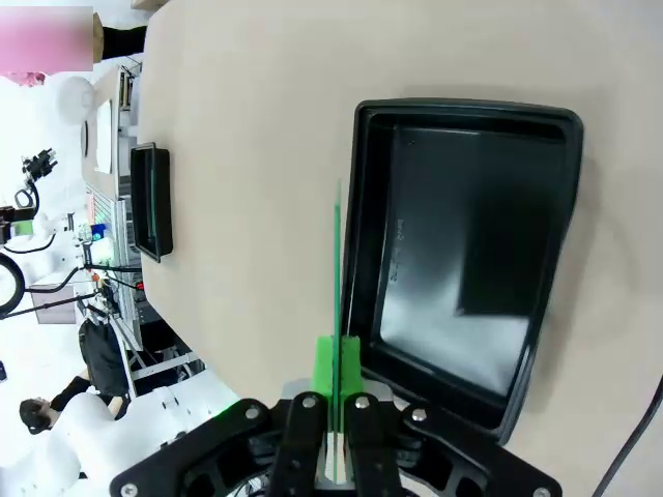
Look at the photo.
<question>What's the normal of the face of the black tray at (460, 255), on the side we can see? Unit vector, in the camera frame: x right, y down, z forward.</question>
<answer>(-0.70, 0.14, -0.70)</answer>
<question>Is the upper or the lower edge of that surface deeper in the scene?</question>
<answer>lower</answer>
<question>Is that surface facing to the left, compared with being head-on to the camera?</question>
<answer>yes</answer>
